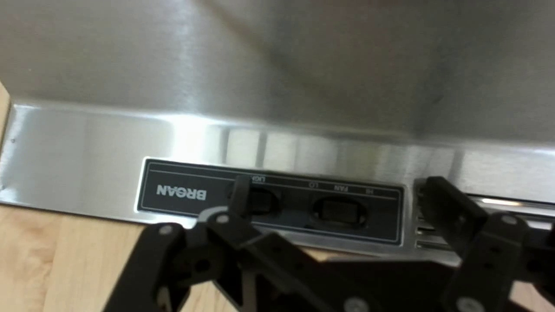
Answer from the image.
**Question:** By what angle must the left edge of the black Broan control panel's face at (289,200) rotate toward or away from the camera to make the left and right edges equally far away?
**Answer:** turn it 6° toward the camera

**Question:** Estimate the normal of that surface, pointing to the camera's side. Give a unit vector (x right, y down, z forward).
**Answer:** [-0.14, -0.15, -0.98]

